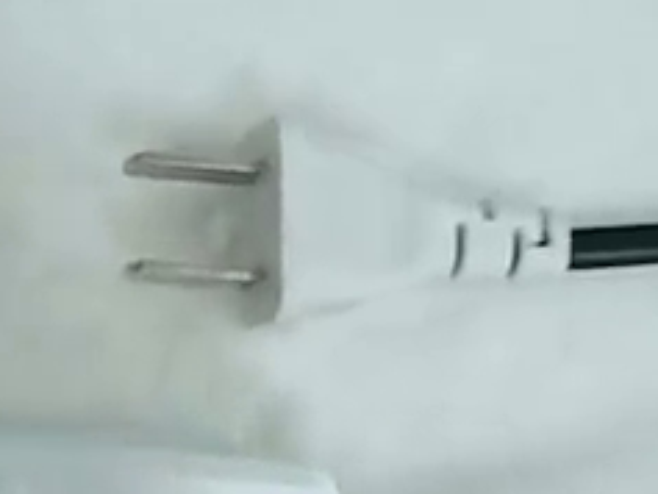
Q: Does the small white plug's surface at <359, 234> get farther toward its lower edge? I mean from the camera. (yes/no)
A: No.
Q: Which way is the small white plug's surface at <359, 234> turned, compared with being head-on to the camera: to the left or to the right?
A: To the right.
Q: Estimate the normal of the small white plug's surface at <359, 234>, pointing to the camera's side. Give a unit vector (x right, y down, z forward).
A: x=0.26, y=-0.18, z=-0.95
